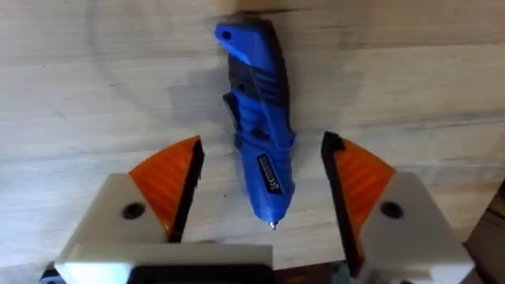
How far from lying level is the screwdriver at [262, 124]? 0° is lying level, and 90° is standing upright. 4 deg
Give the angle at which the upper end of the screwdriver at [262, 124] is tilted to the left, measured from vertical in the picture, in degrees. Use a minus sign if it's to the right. 8
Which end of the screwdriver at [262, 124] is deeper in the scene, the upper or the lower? lower
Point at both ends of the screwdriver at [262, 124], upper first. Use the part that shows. [247, 17] and [277, 228]
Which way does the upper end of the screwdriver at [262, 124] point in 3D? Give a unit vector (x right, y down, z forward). (-0.14, -0.88, -0.46)
